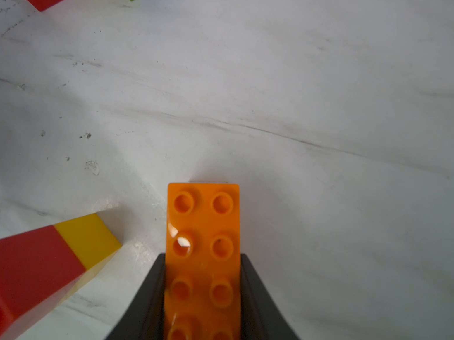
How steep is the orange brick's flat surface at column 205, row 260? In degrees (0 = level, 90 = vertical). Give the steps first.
Normal (right, down, forward): (0.14, -0.11, -0.98)
Up: (0.04, -0.05, -1.00)
Result: 6 degrees
